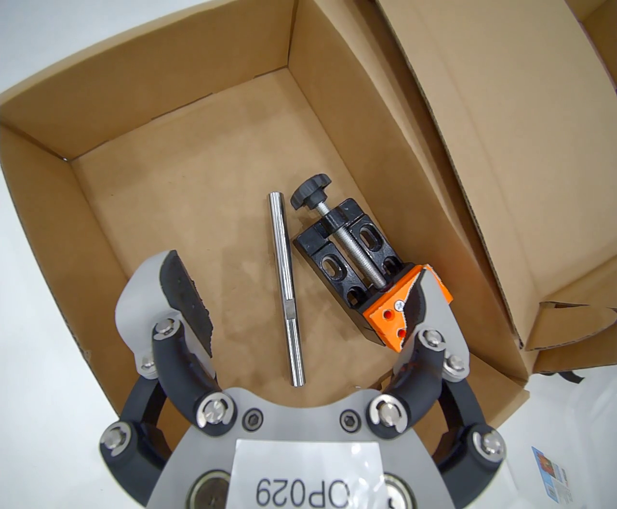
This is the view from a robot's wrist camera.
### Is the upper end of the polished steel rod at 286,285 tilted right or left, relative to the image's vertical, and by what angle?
left by 7 degrees

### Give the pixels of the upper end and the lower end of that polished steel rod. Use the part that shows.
275,191 and 299,387

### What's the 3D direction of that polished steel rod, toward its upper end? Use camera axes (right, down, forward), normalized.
(-0.13, -0.99, 0.08)

